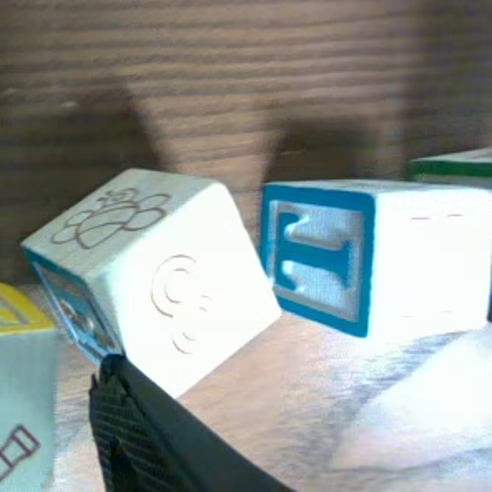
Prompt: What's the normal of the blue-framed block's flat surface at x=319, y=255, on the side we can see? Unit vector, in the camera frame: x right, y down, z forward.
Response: (-0.77, 0.10, -0.63)

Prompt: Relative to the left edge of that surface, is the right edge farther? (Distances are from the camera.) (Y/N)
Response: N

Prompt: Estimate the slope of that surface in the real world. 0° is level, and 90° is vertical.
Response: 87 deg

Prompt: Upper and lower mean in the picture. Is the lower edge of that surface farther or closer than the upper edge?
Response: farther

